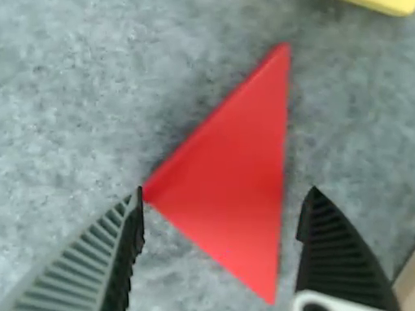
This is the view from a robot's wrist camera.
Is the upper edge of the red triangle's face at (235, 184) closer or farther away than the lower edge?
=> Closer.
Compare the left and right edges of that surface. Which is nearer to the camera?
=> Left.
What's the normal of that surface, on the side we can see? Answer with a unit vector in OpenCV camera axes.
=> [0.09, 0.31, -0.94]
